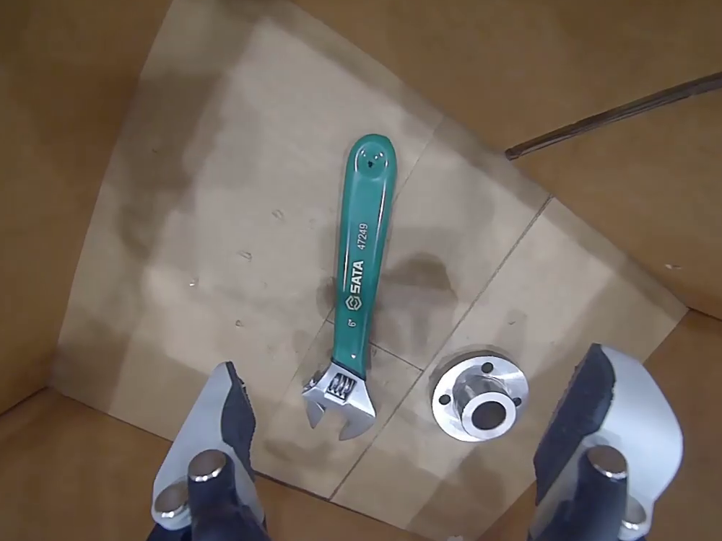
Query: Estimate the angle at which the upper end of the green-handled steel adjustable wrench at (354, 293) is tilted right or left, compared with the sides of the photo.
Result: right by 7 deg
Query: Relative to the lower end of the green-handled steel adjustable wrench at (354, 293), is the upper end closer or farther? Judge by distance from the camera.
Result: closer
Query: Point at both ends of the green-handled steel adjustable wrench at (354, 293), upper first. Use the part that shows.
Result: (375, 134) and (336, 439)
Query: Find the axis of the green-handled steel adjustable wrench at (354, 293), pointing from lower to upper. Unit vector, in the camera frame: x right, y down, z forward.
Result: (0.14, -0.97, -0.20)
